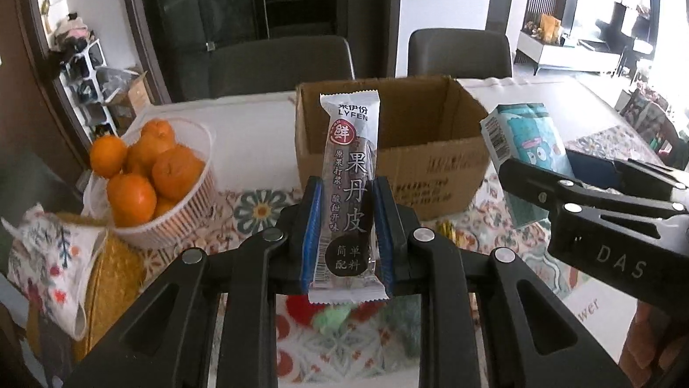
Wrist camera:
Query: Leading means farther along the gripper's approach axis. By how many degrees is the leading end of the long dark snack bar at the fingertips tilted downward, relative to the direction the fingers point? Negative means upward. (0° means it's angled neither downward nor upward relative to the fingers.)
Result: -43
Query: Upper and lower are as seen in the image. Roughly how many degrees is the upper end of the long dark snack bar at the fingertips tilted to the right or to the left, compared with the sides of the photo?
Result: To the right by 3 degrees.
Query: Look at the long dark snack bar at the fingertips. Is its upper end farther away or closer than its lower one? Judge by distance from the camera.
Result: Farther away.
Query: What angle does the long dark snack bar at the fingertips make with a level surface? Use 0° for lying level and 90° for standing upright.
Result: 22 degrees.
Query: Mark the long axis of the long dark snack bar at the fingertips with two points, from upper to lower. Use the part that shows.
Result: (353,89) and (342,304)
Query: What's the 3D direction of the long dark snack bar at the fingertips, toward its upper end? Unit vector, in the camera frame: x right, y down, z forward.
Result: x=0.05, y=-0.96, z=0.26
